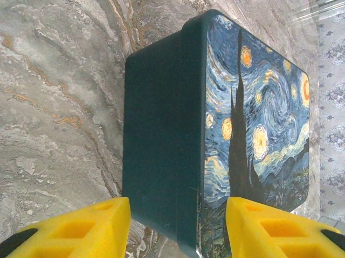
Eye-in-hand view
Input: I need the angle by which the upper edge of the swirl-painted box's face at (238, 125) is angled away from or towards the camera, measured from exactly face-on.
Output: 1° towards
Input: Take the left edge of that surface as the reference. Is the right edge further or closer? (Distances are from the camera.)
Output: further
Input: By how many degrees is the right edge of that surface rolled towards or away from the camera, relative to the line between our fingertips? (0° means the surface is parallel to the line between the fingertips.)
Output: 43° away
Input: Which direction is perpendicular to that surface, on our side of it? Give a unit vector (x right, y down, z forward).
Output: (0.67, 0.02, -0.74)
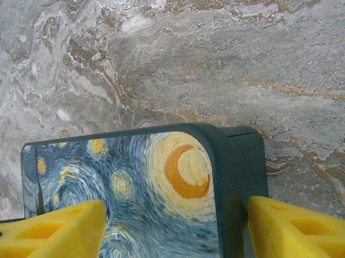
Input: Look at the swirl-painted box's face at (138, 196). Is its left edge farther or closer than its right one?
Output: farther
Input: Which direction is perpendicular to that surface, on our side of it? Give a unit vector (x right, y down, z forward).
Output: (-0.56, 0.03, -0.83)
